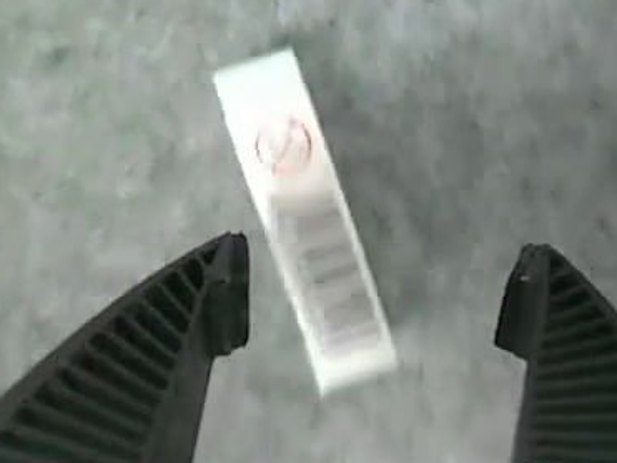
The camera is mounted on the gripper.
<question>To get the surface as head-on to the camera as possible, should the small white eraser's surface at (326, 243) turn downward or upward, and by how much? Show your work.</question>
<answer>Normal (right, down, forward): (0.13, 0.06, -0.99)
Result: Turn it upward by 4°.</answer>
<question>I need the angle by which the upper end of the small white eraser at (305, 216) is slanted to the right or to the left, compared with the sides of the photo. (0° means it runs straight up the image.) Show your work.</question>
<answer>Ends: upper (246, 59); lower (366, 380)
Result: To the left by 20°.</answer>
